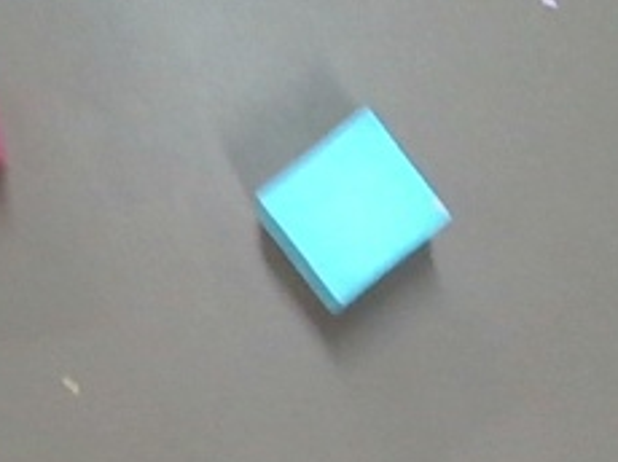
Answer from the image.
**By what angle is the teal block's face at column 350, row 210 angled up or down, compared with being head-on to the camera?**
9 deg up

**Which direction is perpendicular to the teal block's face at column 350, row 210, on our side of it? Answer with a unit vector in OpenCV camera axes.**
(0.04, -0.14, -0.99)

